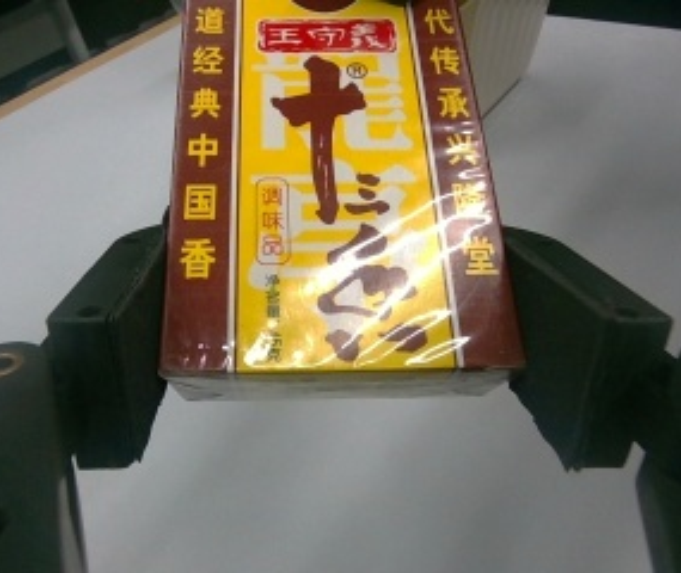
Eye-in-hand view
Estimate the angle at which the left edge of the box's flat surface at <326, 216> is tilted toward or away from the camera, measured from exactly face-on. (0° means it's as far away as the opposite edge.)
5° toward the camera

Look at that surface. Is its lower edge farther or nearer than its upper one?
nearer

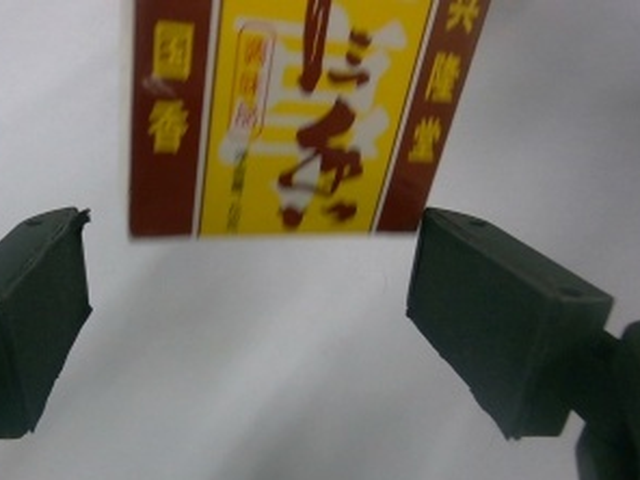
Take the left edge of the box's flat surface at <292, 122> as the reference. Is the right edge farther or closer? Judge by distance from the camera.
farther

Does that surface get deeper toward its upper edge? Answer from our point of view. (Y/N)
N

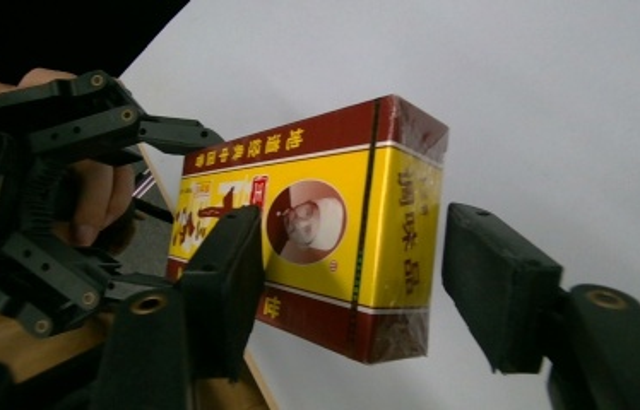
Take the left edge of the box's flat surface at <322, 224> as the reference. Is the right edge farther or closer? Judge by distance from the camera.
closer

